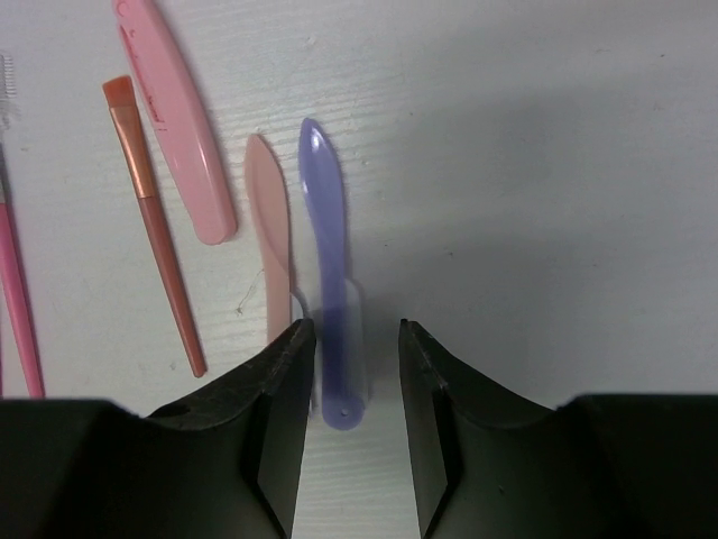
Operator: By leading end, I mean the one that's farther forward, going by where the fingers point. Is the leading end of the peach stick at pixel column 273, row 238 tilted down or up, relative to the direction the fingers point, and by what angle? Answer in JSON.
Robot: {"direction": "up", "degrees": 56}
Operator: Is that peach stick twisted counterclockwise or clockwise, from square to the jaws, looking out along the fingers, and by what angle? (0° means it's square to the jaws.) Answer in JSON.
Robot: {"direction": "counterclockwise", "degrees": 4}
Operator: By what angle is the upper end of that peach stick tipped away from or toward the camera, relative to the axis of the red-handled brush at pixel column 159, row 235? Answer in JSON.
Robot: {"direction": "toward", "degrees": 2}
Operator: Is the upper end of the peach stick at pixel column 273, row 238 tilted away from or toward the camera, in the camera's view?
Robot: toward
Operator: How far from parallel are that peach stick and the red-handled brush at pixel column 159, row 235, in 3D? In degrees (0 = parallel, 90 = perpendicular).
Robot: 7 deg
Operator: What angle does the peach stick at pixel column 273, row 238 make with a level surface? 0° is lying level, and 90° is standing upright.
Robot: 1 deg
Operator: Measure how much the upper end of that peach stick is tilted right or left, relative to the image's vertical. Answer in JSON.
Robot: {"direction": "left", "degrees": 7}
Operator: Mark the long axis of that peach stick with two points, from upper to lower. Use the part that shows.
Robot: column 261, row 134 and column 285, row 339
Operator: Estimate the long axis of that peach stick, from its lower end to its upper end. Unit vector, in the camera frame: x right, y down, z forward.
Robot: [-0.07, -0.96, -0.25]
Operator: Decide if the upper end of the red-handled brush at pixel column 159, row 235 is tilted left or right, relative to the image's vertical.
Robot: left
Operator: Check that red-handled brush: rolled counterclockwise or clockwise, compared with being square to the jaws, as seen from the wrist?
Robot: counterclockwise
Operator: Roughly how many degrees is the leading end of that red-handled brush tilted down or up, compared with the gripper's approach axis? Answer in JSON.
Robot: {"direction": "up", "degrees": 55}
